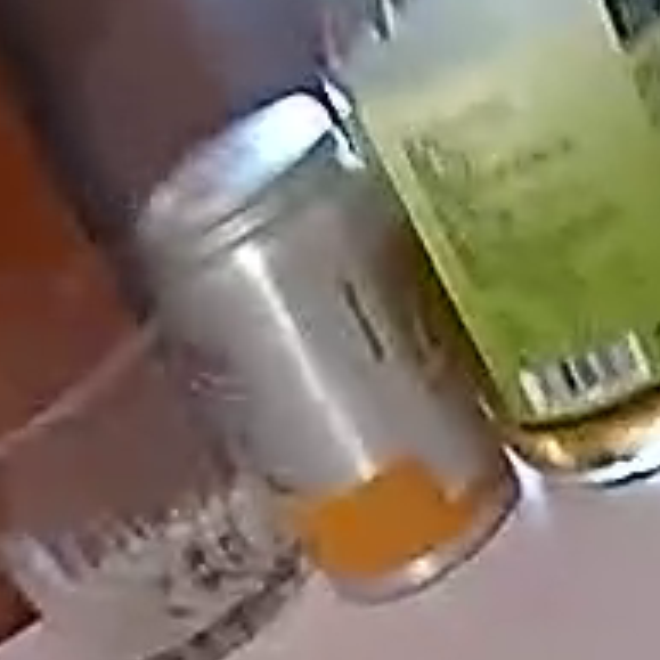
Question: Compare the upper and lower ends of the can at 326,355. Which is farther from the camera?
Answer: the lower end

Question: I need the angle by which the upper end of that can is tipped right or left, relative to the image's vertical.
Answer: left by 29°

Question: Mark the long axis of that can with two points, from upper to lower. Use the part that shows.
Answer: 209,139 and 449,570

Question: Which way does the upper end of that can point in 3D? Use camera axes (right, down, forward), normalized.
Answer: (-0.49, -0.82, -0.30)

